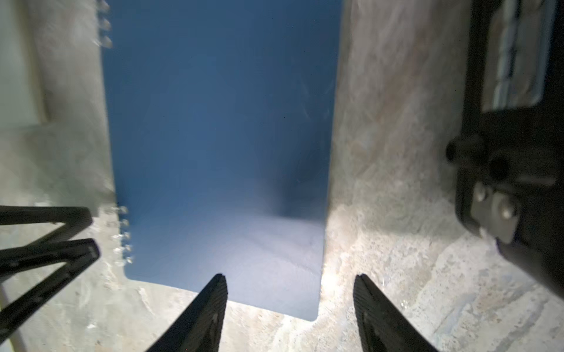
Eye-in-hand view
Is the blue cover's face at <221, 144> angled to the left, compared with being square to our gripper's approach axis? yes
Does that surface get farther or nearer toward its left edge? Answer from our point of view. farther
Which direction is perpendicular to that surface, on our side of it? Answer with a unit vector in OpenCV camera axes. (-0.22, 0.19, -0.96)
